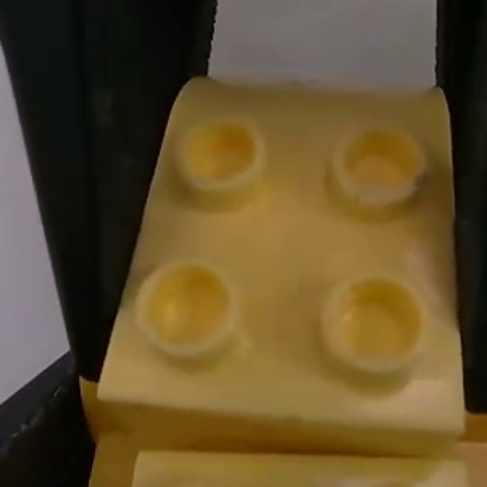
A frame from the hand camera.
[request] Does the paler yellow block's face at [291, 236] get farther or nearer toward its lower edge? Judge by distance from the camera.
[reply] nearer
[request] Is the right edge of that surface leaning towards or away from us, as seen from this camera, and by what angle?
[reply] 1 deg towards us
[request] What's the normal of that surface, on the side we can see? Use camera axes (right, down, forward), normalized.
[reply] x=-0.08, y=-0.39, z=-0.92
